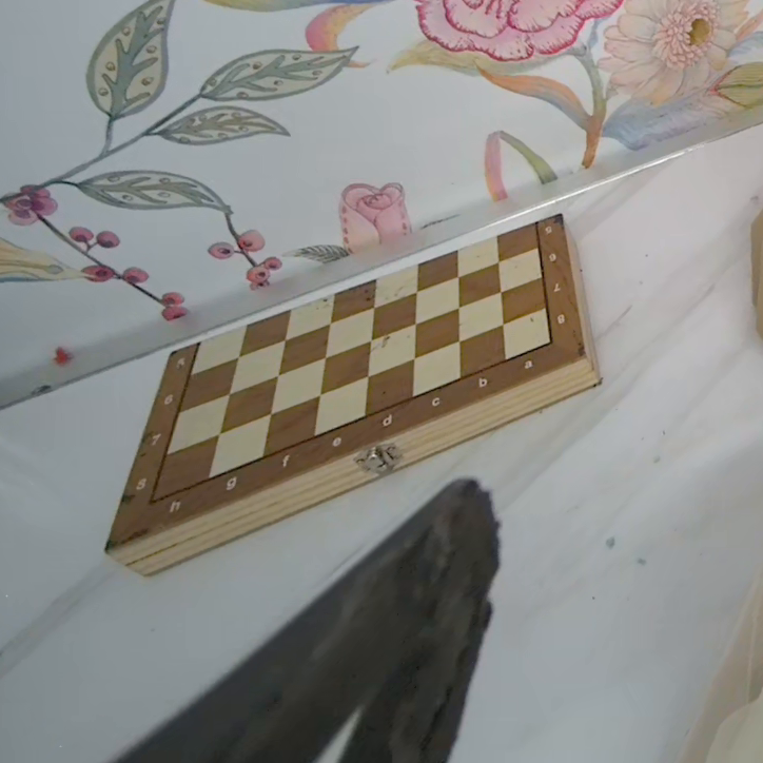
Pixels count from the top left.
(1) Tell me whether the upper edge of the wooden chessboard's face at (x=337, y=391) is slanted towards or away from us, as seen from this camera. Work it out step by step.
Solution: Normal (right, down, forward): [-0.45, -0.54, -0.71]
Result: Away
